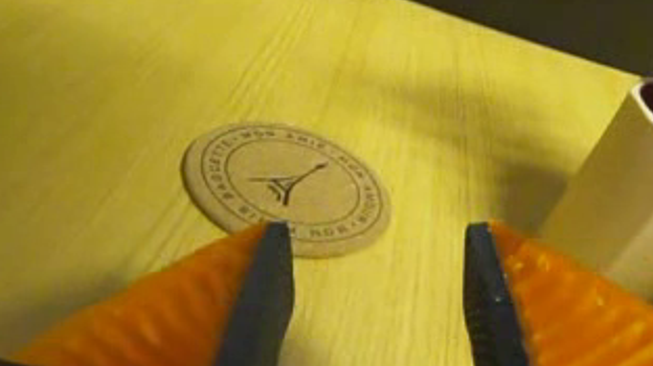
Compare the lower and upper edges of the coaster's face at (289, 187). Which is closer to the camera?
lower

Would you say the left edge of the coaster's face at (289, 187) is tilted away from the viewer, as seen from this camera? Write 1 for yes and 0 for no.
0

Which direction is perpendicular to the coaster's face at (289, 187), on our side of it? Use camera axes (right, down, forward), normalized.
[0.31, -0.70, -0.64]

